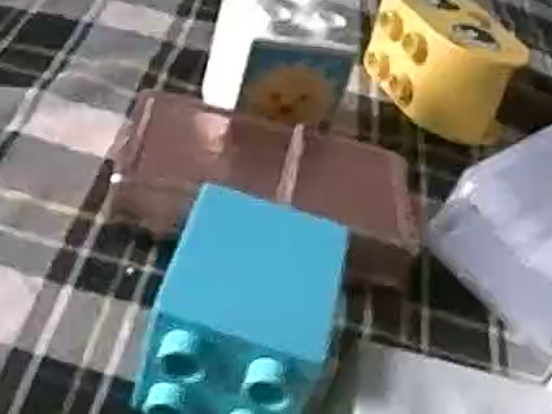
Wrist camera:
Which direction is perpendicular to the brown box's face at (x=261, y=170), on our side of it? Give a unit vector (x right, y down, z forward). [0.26, -0.74, -0.62]
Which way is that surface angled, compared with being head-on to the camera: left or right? right
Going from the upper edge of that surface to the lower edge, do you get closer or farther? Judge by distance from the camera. closer
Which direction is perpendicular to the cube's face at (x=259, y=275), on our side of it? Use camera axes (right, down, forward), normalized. [0.25, -0.72, -0.64]
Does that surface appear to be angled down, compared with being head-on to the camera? no
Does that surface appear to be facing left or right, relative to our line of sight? right
